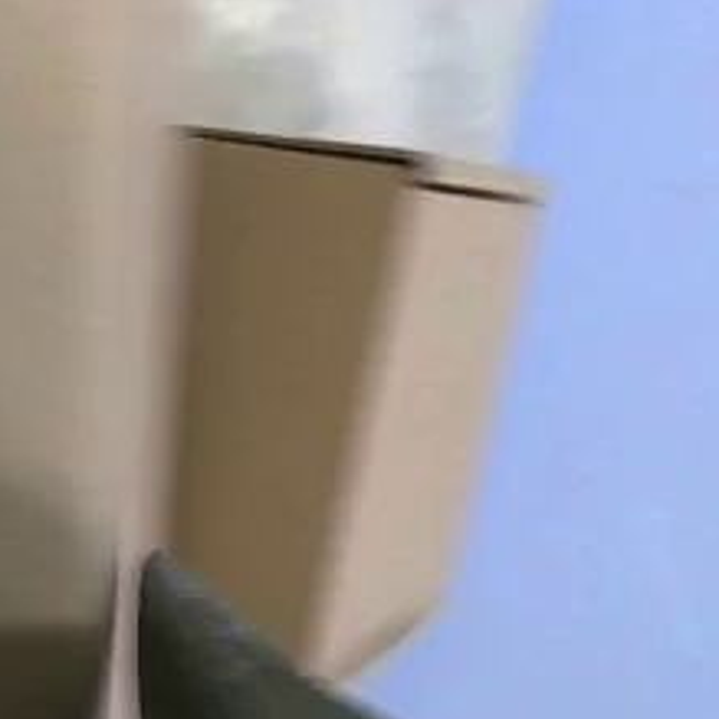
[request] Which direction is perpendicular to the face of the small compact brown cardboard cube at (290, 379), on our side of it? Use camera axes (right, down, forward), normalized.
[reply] [-0.31, 0.08, -0.95]
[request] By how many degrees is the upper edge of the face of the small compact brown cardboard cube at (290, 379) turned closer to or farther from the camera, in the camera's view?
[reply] Closer by 6°.
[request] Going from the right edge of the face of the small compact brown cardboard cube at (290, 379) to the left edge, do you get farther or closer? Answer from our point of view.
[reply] Farther.
